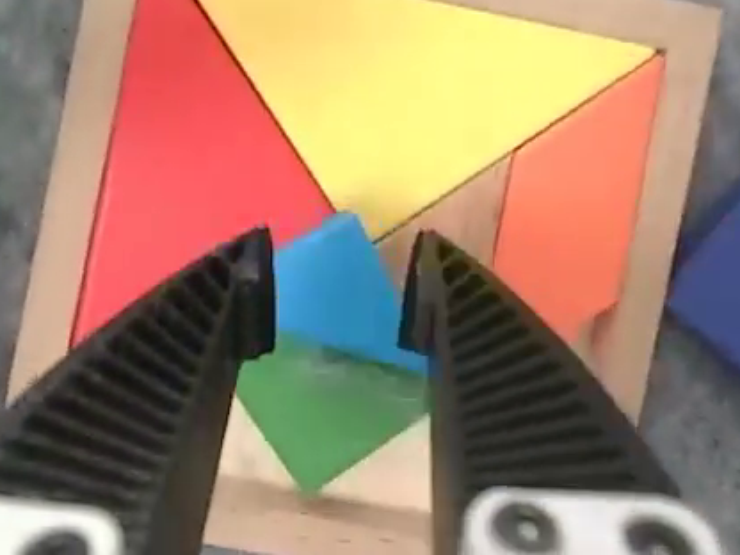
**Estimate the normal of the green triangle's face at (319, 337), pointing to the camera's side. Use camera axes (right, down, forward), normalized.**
[0.05, 0.30, -0.95]

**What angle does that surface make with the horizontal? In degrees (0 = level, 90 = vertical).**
6°

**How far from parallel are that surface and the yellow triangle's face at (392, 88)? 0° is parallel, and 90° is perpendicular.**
6°

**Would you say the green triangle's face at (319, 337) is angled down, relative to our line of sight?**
Yes

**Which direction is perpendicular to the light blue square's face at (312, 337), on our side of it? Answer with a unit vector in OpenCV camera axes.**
[0.04, 0.30, -0.95]

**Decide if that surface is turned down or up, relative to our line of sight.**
Down

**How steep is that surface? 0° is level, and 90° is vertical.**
6°

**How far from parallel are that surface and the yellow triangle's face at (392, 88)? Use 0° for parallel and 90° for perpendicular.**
6°

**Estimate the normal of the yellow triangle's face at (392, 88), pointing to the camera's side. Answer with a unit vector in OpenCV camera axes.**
[0.05, 0.20, -0.98]

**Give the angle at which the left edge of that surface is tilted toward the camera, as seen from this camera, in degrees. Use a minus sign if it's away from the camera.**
5

